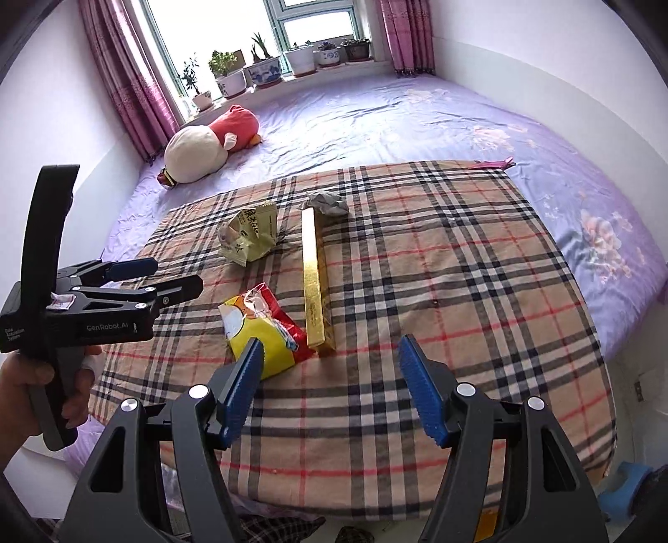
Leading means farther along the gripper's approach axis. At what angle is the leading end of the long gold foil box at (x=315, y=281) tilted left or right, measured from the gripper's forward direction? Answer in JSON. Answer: {"direction": "left", "degrees": 7}
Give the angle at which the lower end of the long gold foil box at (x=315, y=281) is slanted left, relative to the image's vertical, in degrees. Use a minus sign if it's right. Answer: -4
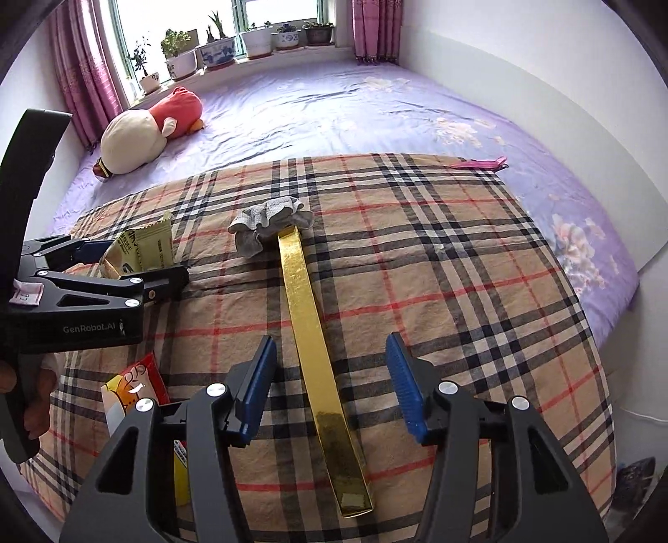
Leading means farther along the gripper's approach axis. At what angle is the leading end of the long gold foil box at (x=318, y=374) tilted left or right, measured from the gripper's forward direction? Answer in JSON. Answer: {"direction": "left", "degrees": 18}
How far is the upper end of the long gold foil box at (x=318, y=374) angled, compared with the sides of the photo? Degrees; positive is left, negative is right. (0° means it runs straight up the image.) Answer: 14
